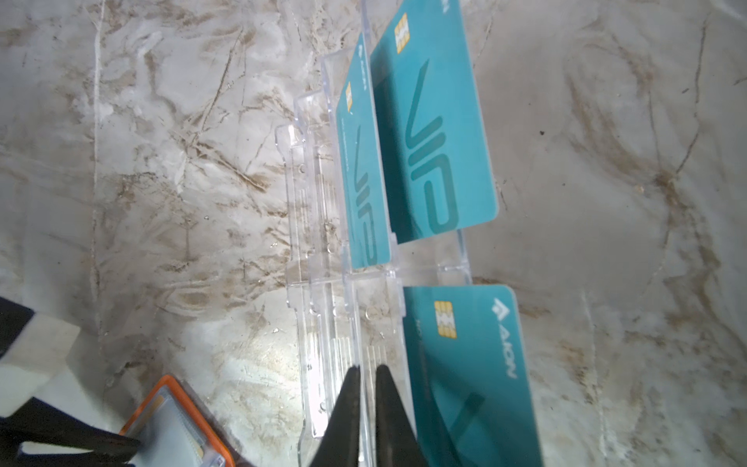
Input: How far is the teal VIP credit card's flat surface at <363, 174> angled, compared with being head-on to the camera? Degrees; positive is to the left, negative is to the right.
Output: 70
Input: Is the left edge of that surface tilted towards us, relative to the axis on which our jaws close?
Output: no
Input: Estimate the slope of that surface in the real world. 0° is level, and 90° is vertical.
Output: 59 deg
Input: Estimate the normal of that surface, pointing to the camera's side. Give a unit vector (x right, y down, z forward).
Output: [-0.93, 0.06, -0.37]
